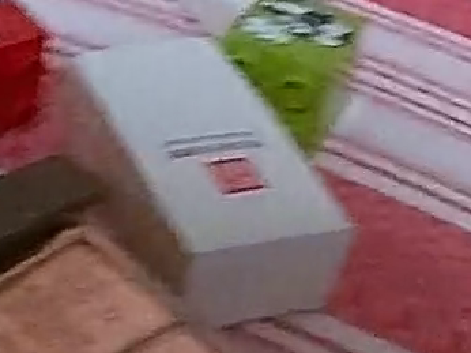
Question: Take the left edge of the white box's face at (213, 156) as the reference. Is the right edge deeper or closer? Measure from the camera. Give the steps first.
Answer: Normal (right, down, forward): [0.17, -0.76, -0.62]
Result: deeper

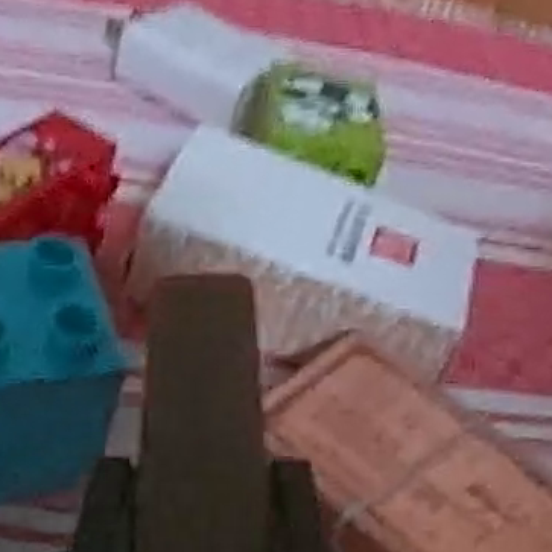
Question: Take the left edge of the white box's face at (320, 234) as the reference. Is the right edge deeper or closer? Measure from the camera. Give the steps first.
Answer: Normal (right, down, forward): [0.25, -0.72, -0.64]
Result: deeper

